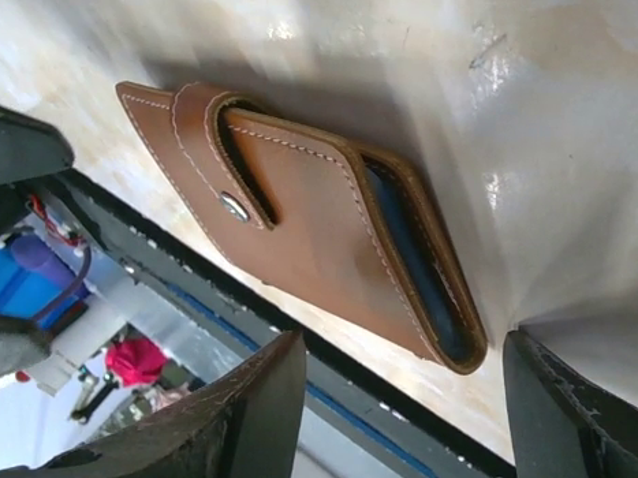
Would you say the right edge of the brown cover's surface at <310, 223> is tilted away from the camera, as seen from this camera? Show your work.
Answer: Normal (right, down, forward): x=-0.66, y=0.65, z=-0.38
Result: no
